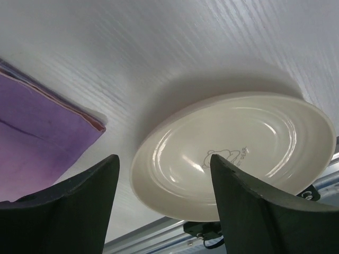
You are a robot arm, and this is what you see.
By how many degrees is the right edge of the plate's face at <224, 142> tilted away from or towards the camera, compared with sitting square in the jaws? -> 2 degrees away
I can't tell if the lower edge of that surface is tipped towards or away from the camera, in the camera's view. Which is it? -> Away
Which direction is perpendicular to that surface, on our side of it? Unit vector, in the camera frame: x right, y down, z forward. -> [0.04, 0.65, -0.76]
